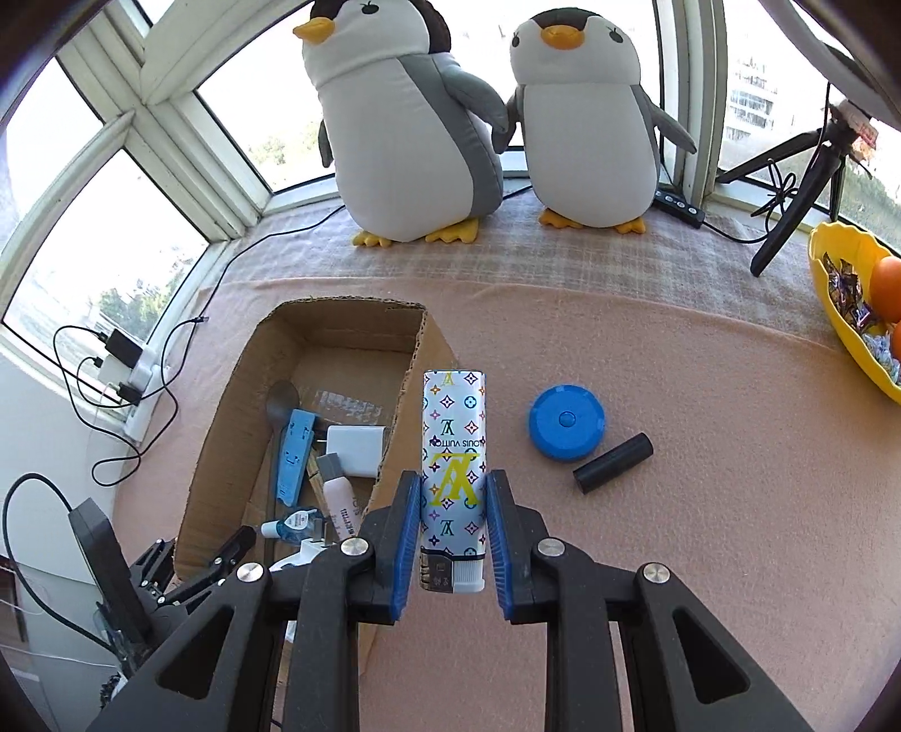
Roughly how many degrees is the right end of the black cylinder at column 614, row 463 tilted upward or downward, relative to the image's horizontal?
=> Upward by 31 degrees.
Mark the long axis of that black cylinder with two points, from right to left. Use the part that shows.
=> column 650, row 440 and column 577, row 484
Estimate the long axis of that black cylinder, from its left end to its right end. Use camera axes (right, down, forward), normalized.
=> [0.89, -0.46, -0.05]
